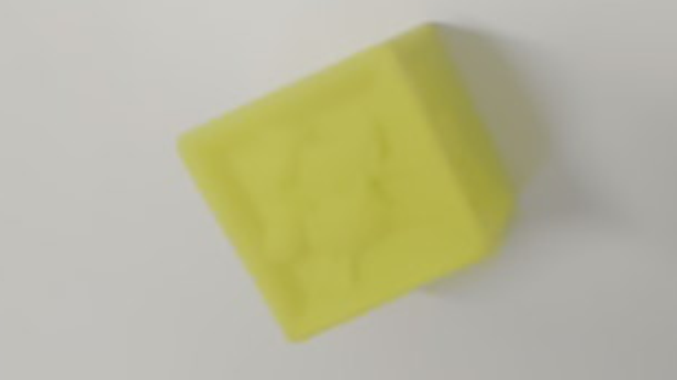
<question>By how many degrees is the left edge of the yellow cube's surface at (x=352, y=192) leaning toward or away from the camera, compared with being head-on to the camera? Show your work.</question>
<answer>Normal (right, down, forward): x=-0.25, y=0.22, z=-0.94
Result: away by 14 degrees</answer>
